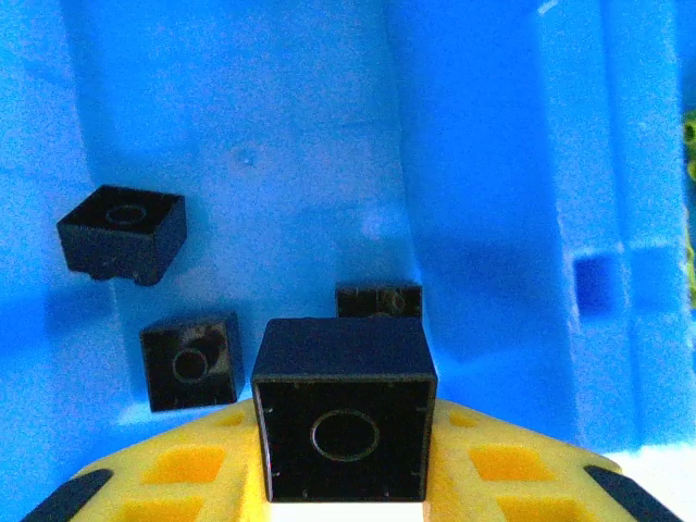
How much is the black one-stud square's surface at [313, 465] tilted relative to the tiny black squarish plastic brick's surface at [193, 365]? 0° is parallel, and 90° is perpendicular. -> 16°
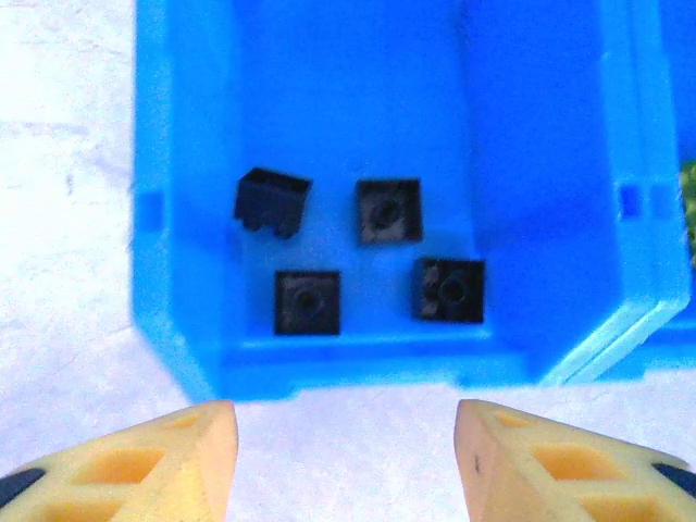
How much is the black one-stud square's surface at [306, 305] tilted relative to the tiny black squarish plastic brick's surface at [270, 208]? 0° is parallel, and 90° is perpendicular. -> 32°
